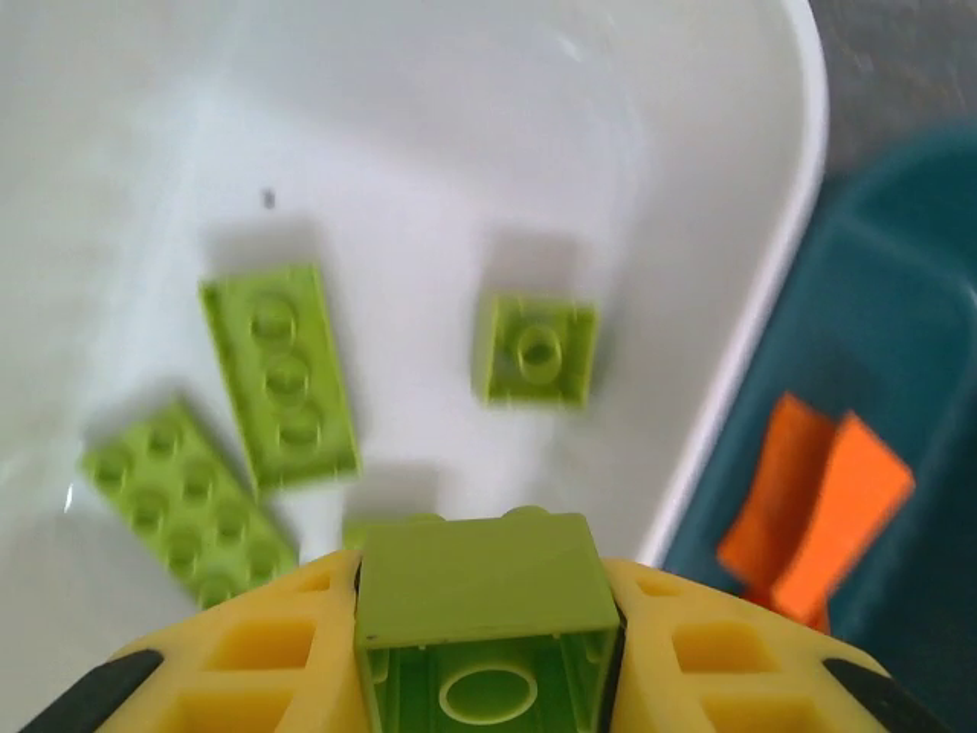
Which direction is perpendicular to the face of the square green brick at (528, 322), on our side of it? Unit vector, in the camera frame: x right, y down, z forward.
x=0.18, y=0.29, z=-0.94
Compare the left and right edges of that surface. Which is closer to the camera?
Left.
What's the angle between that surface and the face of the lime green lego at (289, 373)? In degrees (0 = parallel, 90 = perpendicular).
4°.
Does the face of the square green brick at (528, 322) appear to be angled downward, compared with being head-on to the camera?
Yes.
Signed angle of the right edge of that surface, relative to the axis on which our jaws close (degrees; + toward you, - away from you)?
-11
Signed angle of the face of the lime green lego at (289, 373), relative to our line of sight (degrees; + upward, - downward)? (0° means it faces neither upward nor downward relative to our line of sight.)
-15
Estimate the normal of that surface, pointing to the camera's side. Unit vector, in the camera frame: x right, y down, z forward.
x=0.24, y=0.24, z=-0.94
